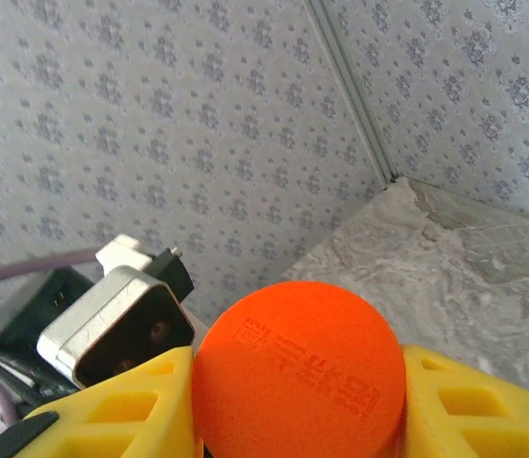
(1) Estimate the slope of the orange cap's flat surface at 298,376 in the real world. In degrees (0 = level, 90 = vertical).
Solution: 26 degrees.
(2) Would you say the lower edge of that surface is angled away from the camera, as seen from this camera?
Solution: No.
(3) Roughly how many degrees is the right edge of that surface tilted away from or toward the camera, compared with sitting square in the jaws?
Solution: 3 degrees toward the camera.
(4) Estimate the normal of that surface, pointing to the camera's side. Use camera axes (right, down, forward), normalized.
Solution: [-0.13, -0.63, -0.76]
